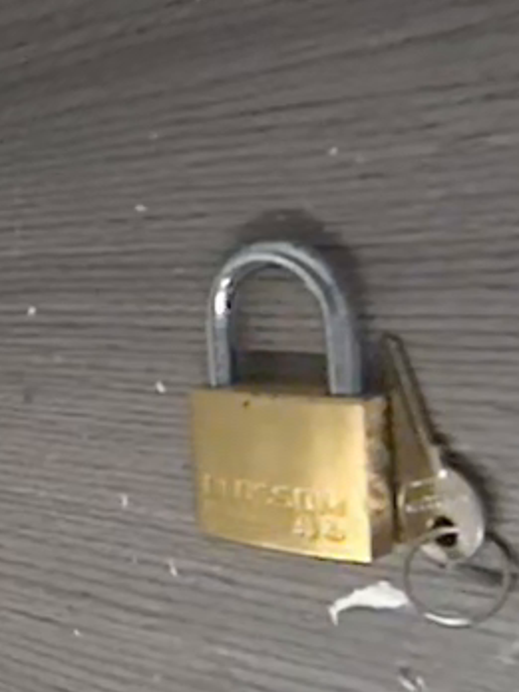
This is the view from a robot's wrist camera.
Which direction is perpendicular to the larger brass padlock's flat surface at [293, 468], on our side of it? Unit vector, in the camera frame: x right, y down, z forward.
[-0.58, 0.16, -0.80]
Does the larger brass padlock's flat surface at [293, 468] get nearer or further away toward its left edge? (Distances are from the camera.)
Further away
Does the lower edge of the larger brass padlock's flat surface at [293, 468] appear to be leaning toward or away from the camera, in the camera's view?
Away from the camera
